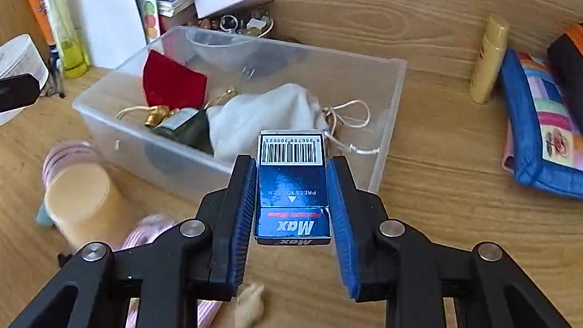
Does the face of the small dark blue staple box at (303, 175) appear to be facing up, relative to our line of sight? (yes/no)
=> Yes
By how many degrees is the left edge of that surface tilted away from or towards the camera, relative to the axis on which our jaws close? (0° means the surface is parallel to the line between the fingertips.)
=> 2 degrees away
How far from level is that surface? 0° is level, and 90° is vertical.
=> 5 degrees
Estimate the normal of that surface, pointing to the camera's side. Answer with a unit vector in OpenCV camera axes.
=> [-0.02, -0.59, -0.81]
